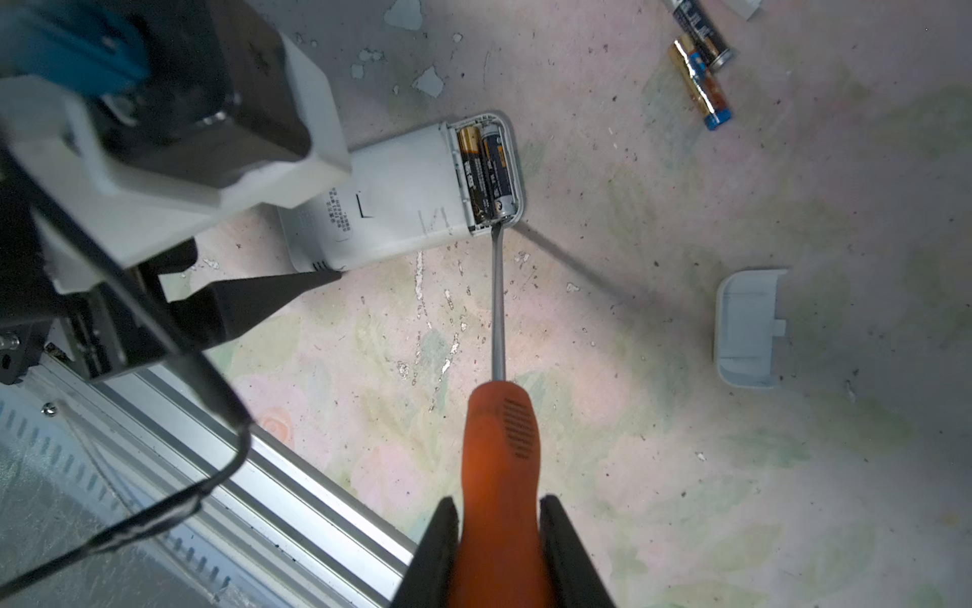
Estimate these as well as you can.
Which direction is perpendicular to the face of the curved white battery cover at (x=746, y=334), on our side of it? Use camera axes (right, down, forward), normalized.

[-0.15, 0.09, -0.98]

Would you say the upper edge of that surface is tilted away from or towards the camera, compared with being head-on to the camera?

towards

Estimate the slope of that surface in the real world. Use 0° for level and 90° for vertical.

1 degree

